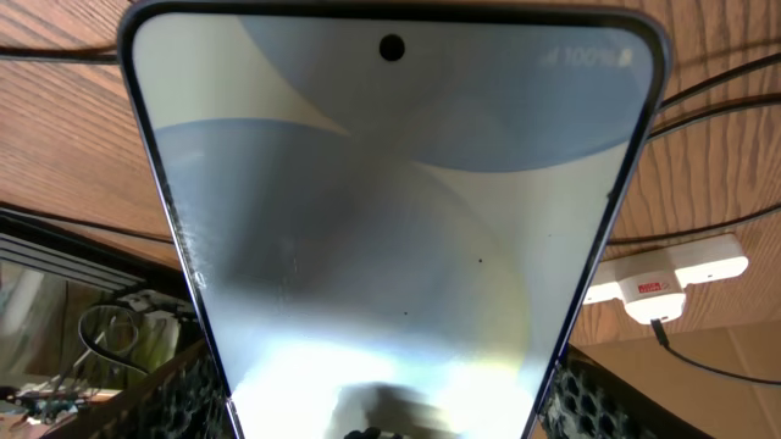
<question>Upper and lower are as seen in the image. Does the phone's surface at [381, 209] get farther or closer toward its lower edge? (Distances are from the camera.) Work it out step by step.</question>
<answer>Normal (right, down, forward): [-0.05, 0.47, -0.88]
Result: Farther</answer>
